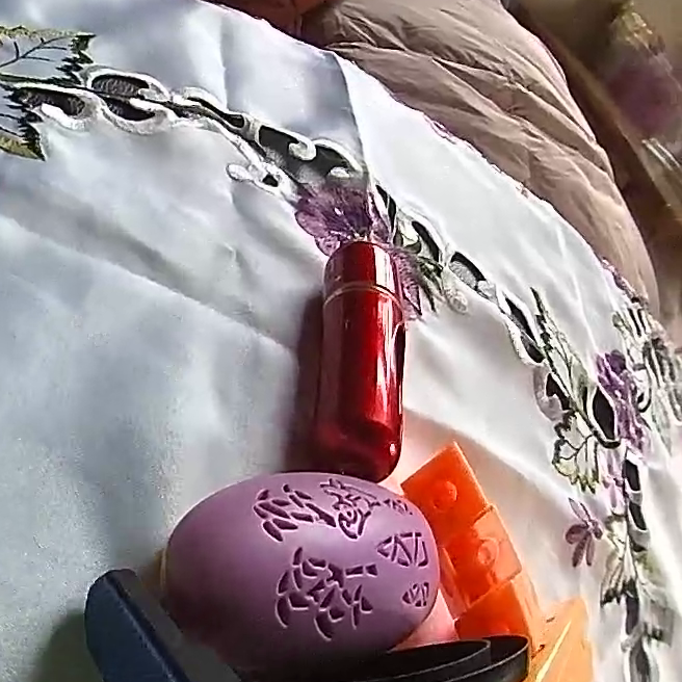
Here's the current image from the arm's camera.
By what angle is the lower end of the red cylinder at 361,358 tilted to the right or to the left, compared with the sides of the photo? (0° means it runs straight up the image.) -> to the left by 2°
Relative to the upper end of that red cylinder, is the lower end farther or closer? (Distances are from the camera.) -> closer
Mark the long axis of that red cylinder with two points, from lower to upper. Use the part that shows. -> 351,478 and 361,238
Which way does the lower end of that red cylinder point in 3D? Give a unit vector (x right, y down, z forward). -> [-0.06, 0.80, -0.60]
